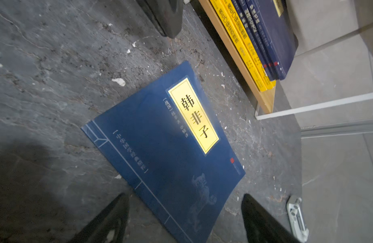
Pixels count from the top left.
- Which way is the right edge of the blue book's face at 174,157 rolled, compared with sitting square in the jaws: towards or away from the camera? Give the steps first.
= Normal (right, down, forward): (0.58, -0.08, -0.81)
Line between the fingertips: (1.00, 0.00, 0.02)
Result: away
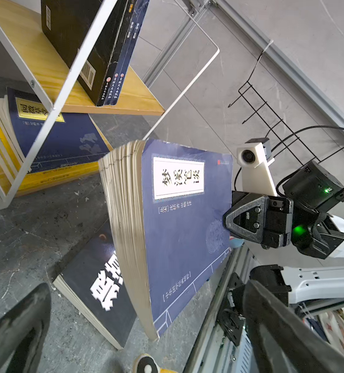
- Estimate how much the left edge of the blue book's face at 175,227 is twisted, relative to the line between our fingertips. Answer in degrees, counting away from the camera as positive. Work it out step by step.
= Normal (right, down, forward): (0.82, 0.06, -0.58)
Line between the fingertips: (0.99, -0.01, 0.12)
Result: -48
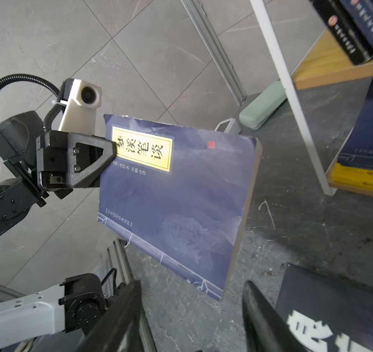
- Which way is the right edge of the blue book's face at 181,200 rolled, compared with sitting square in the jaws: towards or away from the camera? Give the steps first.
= Normal (right, down, forward): (-0.55, 0.00, -0.84)
Line between the fingertips: (1.00, 0.00, -0.01)
Result: towards
